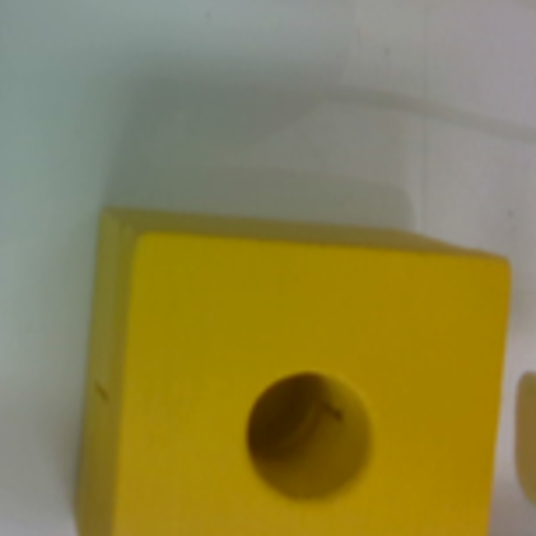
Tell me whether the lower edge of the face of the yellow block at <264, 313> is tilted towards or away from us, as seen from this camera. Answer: away
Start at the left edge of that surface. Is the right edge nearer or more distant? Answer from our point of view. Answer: more distant
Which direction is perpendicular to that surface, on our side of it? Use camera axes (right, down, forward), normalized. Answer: x=0.27, y=0.15, z=-0.95
